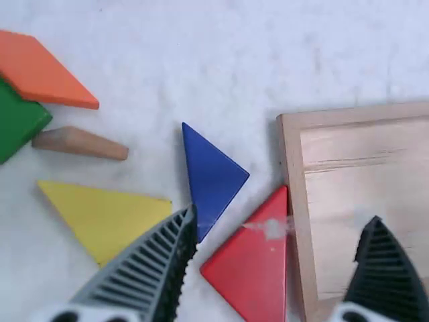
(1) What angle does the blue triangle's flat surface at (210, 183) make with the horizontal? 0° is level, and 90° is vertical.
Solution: 0°
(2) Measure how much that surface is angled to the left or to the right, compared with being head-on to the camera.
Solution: Right by 8°
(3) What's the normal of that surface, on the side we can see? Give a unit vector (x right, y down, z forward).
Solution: (0.15, -0.09, -0.98)
